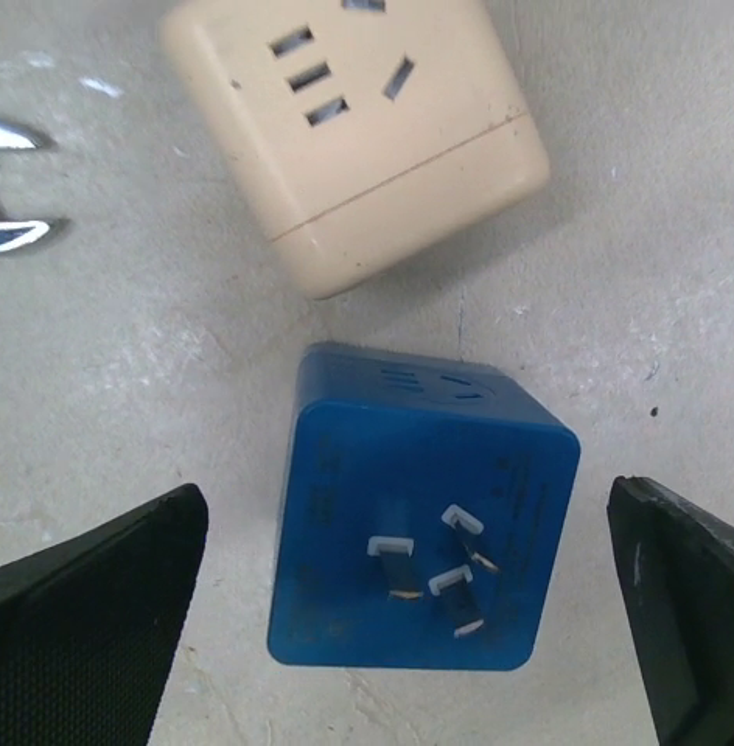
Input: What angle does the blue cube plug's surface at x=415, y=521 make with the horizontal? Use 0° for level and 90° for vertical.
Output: 2 degrees
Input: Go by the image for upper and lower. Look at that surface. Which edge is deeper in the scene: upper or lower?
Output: The lower edge
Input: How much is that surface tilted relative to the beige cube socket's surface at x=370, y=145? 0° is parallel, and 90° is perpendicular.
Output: 2 degrees
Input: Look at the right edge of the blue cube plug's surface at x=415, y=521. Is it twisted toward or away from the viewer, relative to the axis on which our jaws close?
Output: Away from the viewer
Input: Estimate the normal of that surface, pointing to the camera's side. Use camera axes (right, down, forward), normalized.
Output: (0.05, 0.25, -0.97)
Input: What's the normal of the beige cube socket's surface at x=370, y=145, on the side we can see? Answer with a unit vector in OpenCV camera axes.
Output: (0.02, 0.23, -0.97)
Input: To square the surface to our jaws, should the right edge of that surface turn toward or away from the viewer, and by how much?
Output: Turn it 8 degrees toward the viewer
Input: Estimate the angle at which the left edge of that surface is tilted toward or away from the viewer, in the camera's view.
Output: 1 degree toward the viewer
